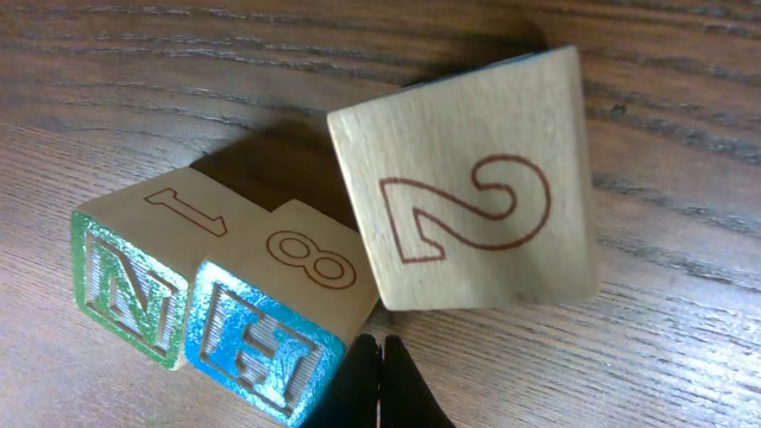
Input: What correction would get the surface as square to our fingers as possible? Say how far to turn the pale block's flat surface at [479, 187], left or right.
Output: turn it right by 16°
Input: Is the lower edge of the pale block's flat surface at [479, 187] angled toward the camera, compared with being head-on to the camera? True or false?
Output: false
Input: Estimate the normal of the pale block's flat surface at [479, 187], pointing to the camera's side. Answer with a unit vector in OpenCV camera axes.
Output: x=-0.28, y=0.33, z=-0.90
